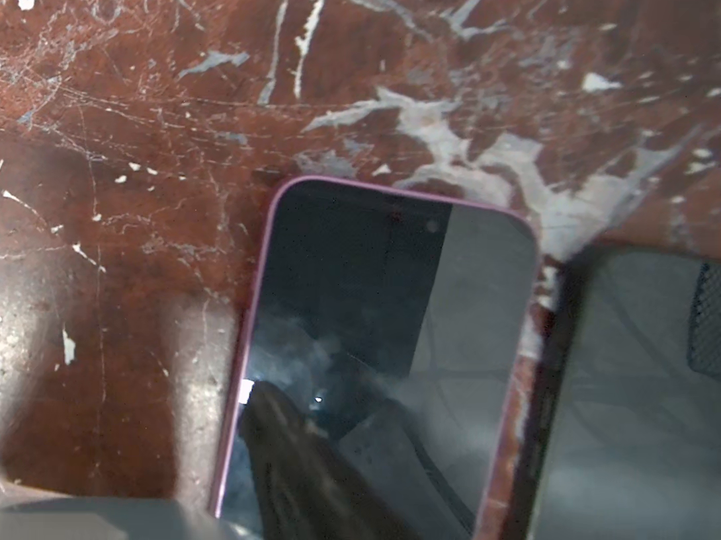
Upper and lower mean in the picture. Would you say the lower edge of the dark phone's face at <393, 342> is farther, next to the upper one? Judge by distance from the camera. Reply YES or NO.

YES

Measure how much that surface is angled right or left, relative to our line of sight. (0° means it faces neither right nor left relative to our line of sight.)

27 degrees right

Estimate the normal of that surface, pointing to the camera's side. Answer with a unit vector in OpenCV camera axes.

x=0.39, y=0.26, z=-0.88

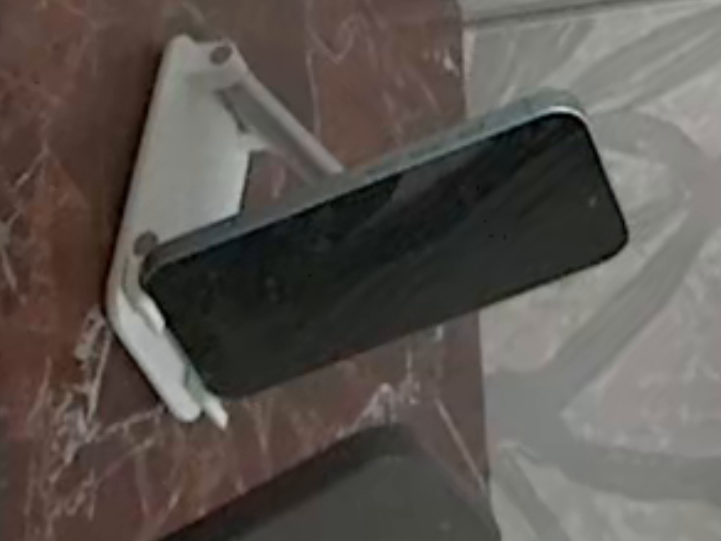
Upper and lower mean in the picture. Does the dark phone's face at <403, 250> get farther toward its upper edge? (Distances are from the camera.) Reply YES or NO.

NO

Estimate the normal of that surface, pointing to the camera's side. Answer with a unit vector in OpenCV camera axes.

x=0.17, y=0.76, z=-0.62

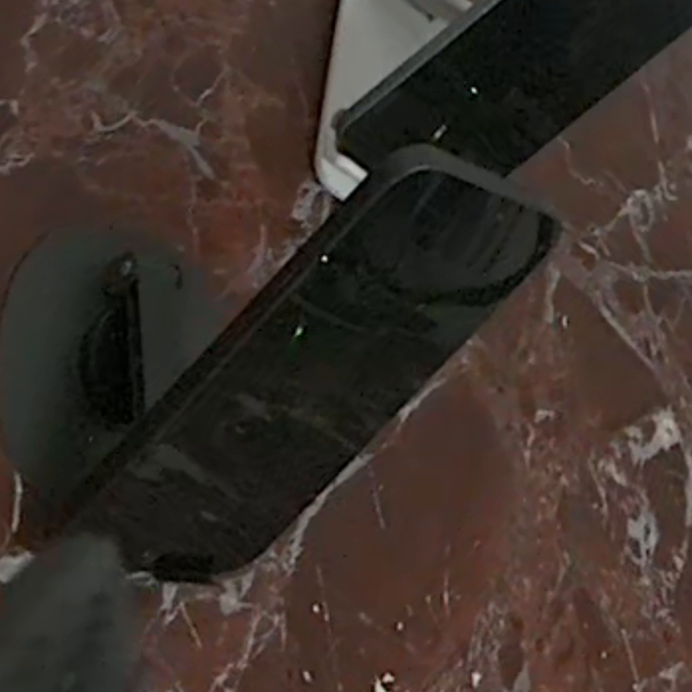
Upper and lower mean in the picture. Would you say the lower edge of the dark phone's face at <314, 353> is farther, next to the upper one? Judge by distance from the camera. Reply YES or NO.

YES

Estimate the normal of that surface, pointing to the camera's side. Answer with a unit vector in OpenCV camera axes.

x=0.32, y=0.77, z=-0.55

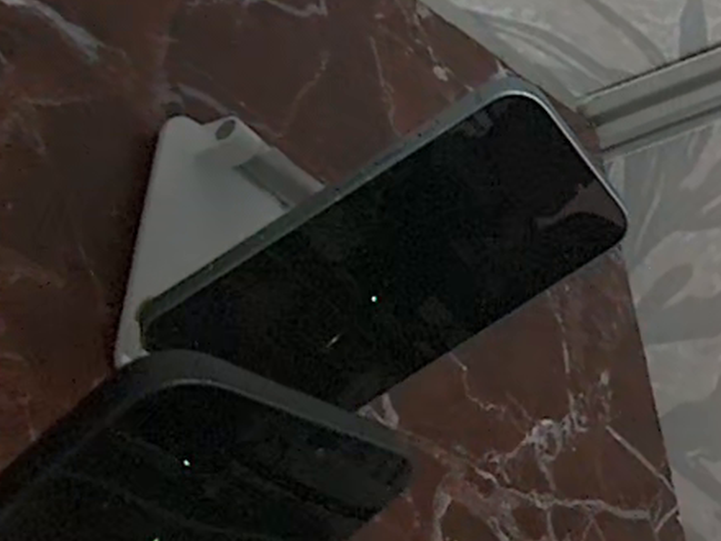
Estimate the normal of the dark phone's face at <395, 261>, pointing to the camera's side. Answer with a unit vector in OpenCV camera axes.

x=0.12, y=0.64, z=-0.76

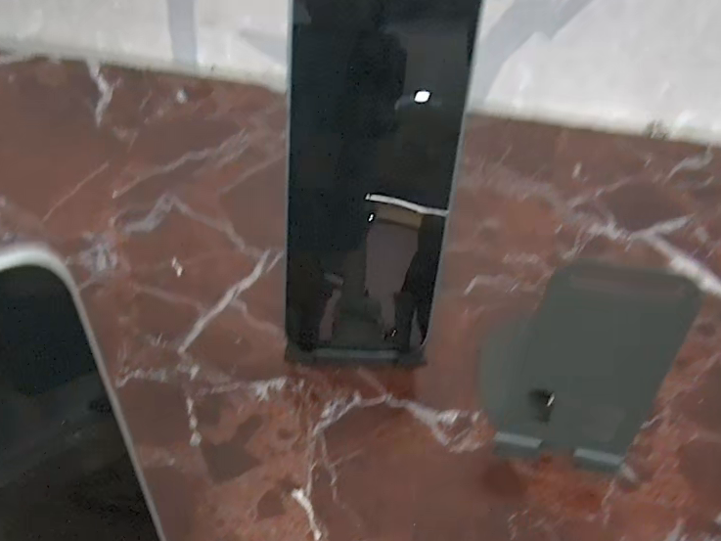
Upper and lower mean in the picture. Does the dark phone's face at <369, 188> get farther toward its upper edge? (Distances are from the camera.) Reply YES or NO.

NO

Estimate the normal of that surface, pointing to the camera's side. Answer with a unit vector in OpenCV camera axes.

x=0.02, y=0.31, z=-0.95

